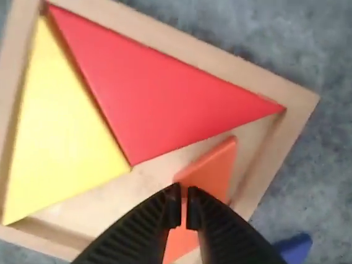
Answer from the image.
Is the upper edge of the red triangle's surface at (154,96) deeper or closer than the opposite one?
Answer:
Closer.
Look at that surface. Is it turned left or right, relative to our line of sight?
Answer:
Left.
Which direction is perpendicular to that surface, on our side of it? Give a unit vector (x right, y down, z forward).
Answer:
[-0.07, 0.28, -0.96]
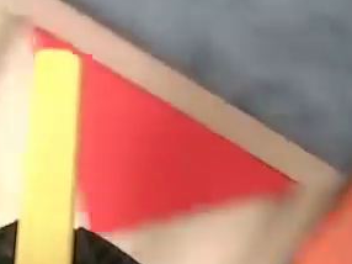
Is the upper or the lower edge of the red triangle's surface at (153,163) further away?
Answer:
Lower.
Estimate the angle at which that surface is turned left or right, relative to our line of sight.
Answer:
10° right.
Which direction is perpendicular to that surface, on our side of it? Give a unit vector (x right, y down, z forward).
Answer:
[0.21, 0.15, -0.97]
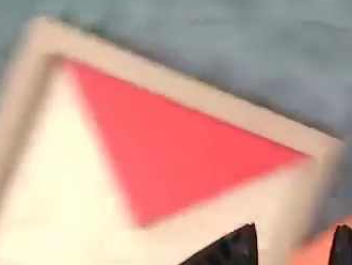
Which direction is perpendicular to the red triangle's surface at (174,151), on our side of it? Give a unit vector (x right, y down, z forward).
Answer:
[-0.14, -0.02, -0.99]
